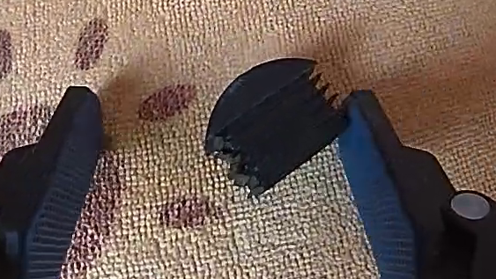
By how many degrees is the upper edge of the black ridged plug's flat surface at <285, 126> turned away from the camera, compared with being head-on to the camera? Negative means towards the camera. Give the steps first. Normal (right, down, forward): [0.19, 0.09, -0.98]
Result: -4
